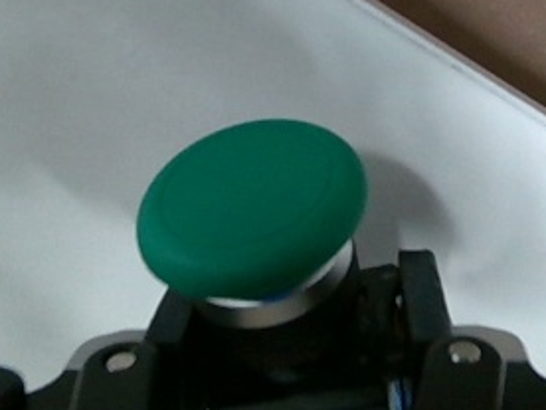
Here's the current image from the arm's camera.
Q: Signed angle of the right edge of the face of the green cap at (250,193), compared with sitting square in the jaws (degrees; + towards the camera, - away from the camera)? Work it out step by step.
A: Normal (right, down, forward): (-0.14, -0.65, -0.75)
Line between the fingertips: (0.99, 0.00, -0.10)
Result: 4
